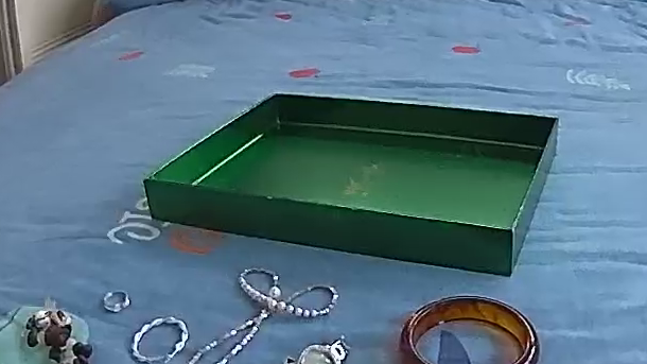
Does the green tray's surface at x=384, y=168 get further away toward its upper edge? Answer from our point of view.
yep
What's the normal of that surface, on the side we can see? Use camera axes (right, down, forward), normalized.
(-0.09, -0.90, -0.44)
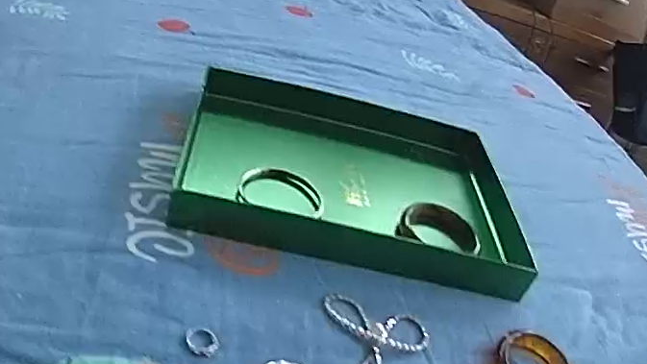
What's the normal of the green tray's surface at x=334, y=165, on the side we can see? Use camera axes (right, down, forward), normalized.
(0.28, -0.80, -0.53)
